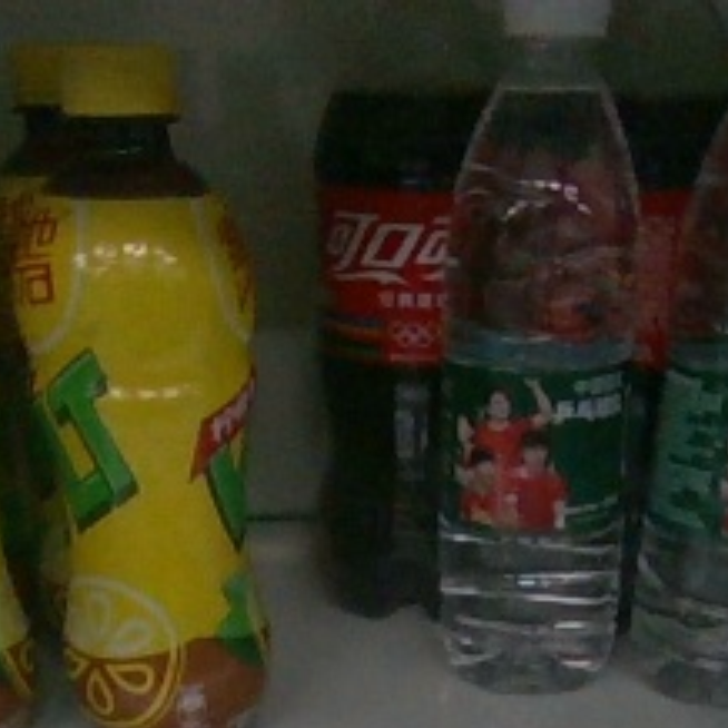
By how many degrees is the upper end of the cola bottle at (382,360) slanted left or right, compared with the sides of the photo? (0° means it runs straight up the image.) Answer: 1 deg right.
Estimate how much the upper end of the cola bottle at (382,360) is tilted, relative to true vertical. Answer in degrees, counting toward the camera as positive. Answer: 1
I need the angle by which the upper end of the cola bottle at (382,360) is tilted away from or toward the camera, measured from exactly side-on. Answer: 14 deg toward.
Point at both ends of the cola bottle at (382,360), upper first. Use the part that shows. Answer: (386,73) and (377,616)
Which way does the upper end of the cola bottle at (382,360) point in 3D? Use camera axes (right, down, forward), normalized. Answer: [0.01, -0.97, -0.24]
